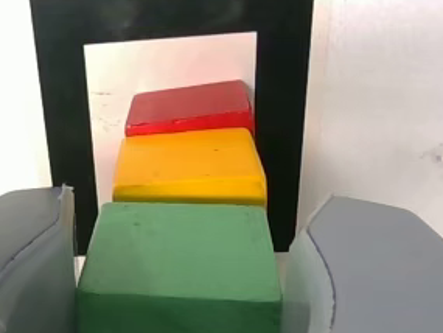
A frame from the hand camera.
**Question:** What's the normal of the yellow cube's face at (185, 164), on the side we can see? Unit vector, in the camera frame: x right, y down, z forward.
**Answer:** [-0.02, -0.91, -0.42]

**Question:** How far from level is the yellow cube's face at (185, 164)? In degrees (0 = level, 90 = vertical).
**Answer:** 87 degrees

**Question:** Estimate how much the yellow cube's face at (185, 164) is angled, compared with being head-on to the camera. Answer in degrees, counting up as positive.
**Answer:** 66

